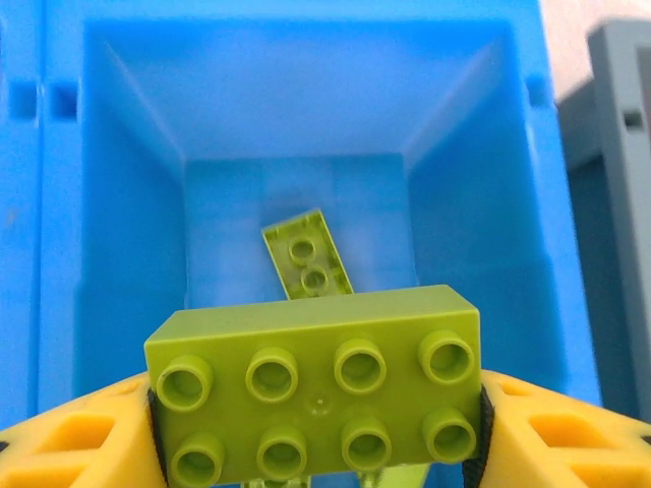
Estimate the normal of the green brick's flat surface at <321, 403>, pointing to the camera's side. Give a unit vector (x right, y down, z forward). x=0.06, y=0.14, z=-0.99
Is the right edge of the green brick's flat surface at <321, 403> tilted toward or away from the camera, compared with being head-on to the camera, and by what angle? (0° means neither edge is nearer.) 3 degrees away.
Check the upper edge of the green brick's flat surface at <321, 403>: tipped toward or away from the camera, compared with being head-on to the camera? Toward.
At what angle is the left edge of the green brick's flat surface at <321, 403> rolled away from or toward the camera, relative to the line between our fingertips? 3 degrees toward.
